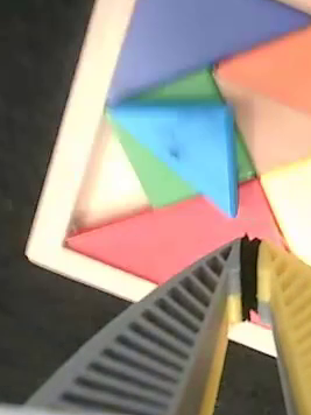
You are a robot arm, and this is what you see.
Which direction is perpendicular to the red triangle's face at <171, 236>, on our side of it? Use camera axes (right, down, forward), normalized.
(-0.26, 0.39, -0.88)
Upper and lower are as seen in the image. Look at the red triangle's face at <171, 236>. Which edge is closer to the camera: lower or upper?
Upper
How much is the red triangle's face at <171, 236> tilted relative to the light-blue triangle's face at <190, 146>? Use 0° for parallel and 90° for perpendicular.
6 degrees
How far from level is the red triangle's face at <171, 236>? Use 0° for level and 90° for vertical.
1 degree
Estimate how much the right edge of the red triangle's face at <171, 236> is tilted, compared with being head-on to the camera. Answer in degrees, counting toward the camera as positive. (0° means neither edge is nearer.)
15
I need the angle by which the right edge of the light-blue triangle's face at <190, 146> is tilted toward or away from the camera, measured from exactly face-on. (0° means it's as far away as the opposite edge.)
Toward by 18 degrees
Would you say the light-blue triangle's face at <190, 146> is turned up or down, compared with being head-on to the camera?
Down
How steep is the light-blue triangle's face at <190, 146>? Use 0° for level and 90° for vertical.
5 degrees
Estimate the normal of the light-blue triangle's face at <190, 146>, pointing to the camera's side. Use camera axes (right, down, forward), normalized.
(-0.35, 0.38, -0.85)
